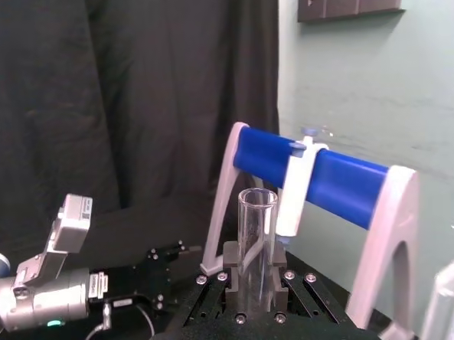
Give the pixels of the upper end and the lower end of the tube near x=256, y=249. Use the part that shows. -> x=259, y=188 and x=253, y=317
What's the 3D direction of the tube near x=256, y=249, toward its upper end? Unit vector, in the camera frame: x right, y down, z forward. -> x=0.03, y=-0.98, z=-0.20
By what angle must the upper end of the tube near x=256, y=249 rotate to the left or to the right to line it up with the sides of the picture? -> Turn it 3° to the left
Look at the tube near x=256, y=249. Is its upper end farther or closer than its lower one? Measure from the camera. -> Closer
